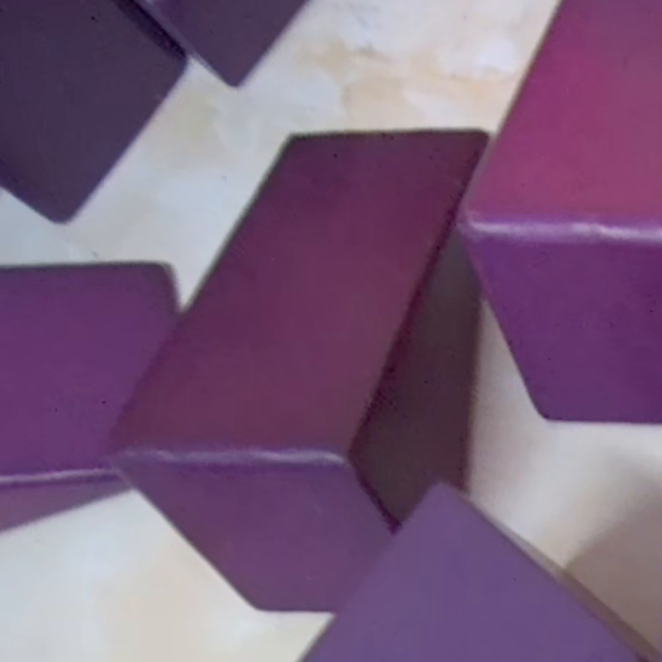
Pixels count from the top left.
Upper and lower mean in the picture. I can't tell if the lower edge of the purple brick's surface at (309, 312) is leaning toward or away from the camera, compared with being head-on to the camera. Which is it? Toward
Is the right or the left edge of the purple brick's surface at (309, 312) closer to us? Right
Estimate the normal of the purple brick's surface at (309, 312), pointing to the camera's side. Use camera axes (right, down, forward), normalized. x=-0.38, y=-0.74, z=-0.55
